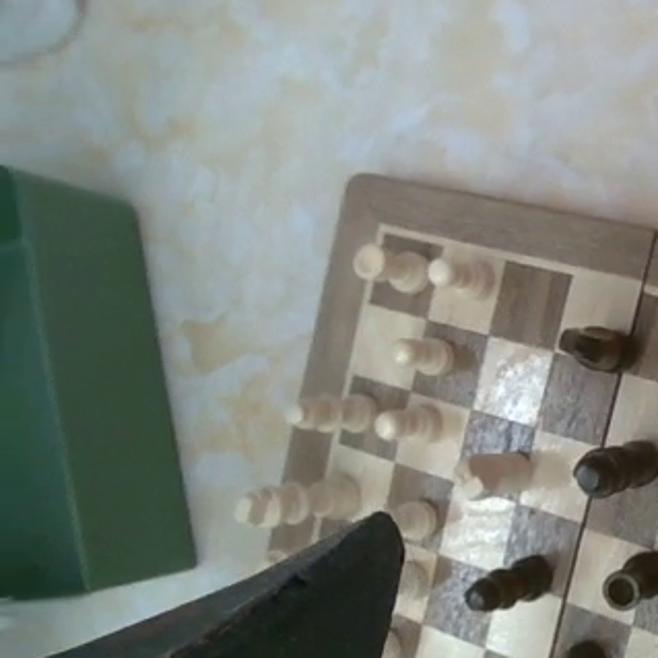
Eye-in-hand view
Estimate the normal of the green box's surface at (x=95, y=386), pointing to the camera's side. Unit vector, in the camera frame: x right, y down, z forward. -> (0.77, -0.26, -0.58)
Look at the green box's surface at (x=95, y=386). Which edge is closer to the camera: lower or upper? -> lower
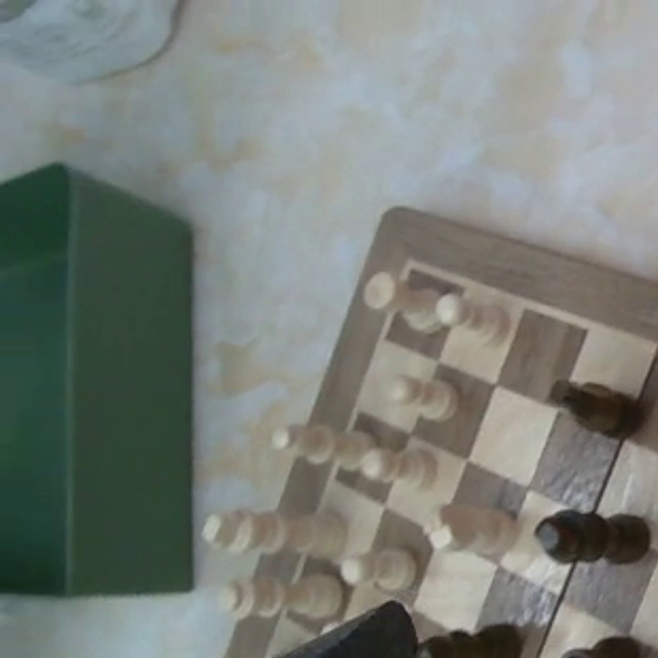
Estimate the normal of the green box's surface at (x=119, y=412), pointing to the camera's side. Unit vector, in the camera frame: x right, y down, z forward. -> (0.72, -0.20, -0.66)
